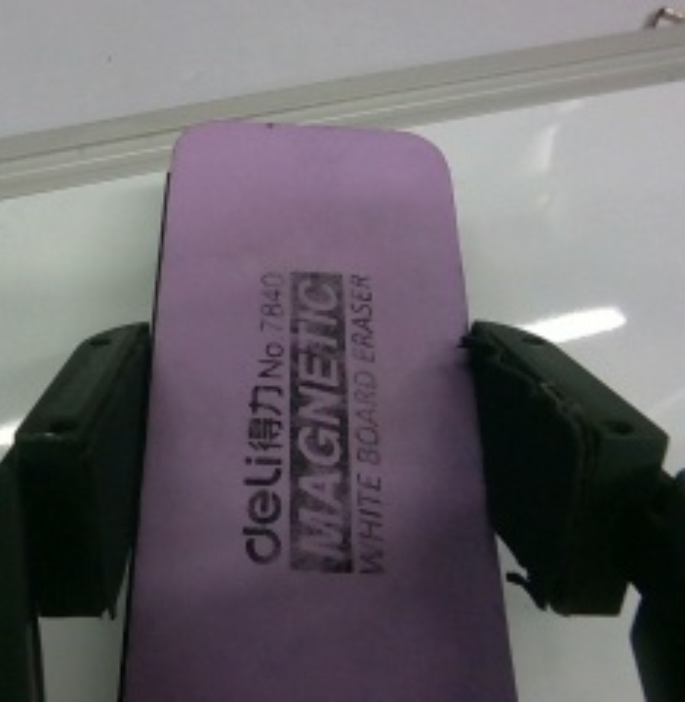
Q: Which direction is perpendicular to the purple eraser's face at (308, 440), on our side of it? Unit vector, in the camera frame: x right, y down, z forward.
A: x=0.19, y=-0.40, z=-0.90
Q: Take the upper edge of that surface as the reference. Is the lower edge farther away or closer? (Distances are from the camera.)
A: closer
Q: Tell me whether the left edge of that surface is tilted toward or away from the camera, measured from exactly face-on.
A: toward the camera
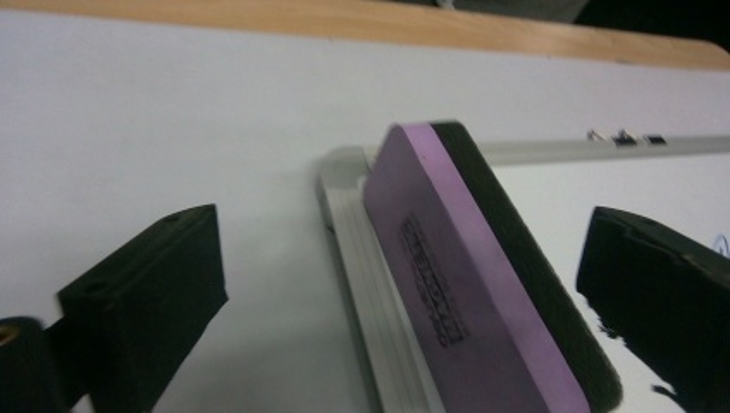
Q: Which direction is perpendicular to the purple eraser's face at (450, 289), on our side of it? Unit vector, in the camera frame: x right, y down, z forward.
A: x=-0.89, y=0.11, z=-0.44
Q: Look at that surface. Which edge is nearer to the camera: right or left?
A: the right edge
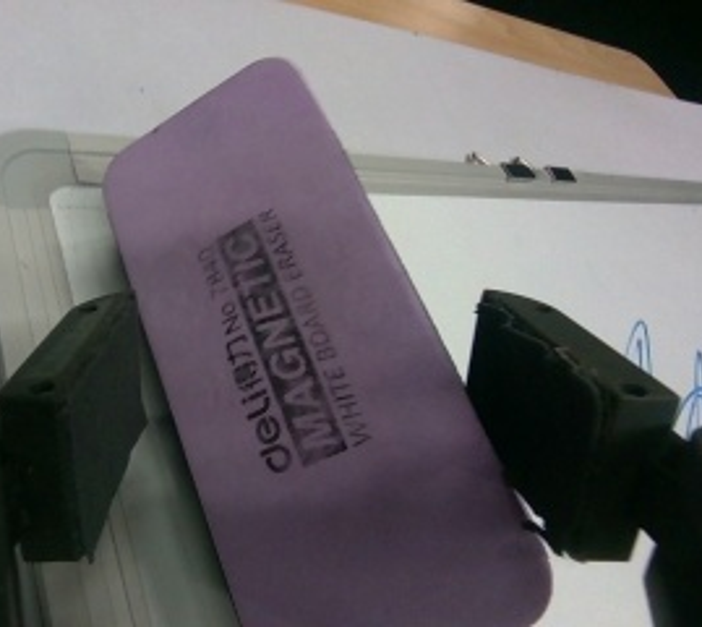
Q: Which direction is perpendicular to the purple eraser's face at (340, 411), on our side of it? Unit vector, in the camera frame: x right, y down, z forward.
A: x=-0.19, y=-0.18, z=-0.97
